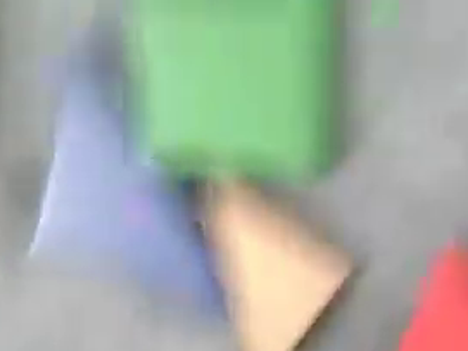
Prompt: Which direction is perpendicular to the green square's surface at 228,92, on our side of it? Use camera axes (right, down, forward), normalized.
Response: x=-0.36, y=0.20, z=-0.91

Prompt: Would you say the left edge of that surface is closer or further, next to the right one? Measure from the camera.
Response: Further

